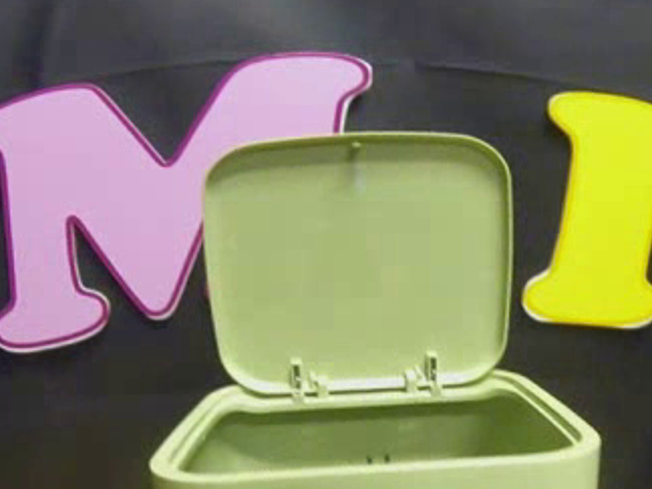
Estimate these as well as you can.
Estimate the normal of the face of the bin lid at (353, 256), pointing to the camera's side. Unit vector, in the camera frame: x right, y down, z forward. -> [0.01, 0.02, -1.00]
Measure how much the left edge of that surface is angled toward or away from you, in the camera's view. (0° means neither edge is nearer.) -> 3 degrees toward me
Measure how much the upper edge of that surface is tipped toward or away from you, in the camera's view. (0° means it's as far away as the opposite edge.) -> 3 degrees toward me
